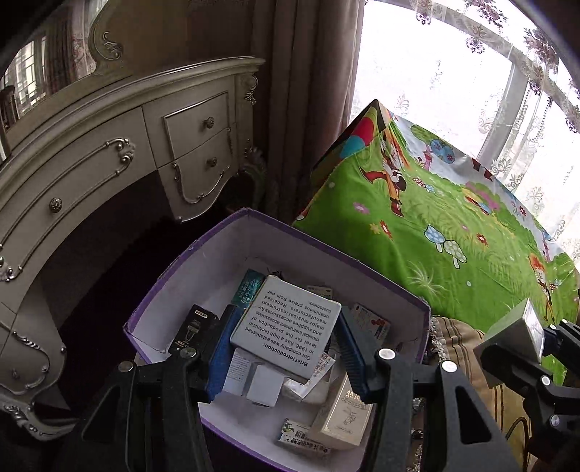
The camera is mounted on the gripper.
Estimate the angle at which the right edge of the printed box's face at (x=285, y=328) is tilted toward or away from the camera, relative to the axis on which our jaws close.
Toward the camera by 2°.
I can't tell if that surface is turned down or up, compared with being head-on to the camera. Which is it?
Up.
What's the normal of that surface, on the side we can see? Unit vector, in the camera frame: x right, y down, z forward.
x=0.00, y=-0.66, z=-0.75
